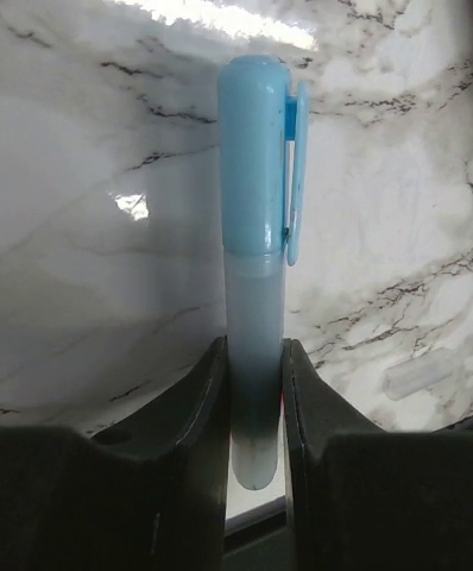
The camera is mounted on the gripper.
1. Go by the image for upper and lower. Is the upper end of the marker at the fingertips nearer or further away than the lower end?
Nearer
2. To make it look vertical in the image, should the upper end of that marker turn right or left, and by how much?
Turn it 2° left
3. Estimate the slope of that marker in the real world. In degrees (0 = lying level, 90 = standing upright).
0°
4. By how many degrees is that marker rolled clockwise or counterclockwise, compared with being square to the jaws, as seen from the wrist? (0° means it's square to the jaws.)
3° clockwise
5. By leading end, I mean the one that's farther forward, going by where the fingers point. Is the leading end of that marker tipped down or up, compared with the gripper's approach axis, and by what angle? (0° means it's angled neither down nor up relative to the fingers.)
68° up
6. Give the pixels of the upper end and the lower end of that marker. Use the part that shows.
(266, 56) and (251, 489)
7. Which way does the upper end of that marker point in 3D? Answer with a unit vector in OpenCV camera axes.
(0.01, -0.89, -0.46)
